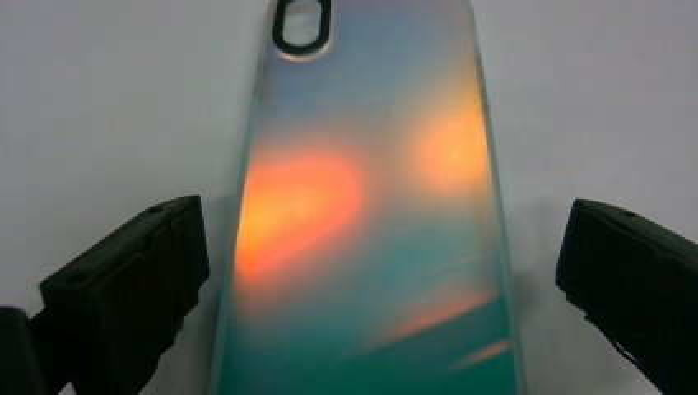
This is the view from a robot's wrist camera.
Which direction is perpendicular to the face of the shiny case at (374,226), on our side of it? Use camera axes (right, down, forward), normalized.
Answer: x=0.00, y=-0.37, z=-0.93
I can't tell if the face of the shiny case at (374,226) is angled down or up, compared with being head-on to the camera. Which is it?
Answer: Up.
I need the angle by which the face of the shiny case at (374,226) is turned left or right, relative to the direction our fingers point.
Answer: 0 degrees.
